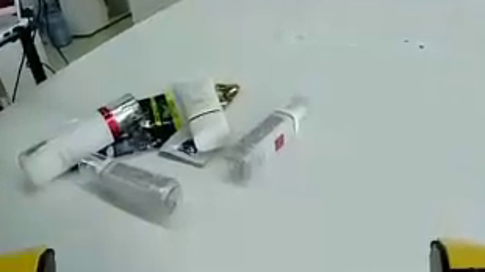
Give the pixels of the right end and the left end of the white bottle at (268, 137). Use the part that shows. (306, 100) and (229, 173)
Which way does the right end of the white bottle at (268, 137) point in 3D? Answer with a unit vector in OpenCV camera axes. (0.63, -0.54, 0.56)
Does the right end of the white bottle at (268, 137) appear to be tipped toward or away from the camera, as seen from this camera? away from the camera
